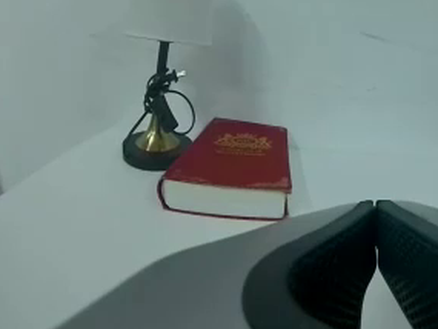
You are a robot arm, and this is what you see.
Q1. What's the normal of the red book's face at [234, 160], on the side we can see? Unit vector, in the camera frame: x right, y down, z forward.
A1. (0.00, -0.89, -0.46)

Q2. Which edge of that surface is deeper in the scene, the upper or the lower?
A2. The upper edge.

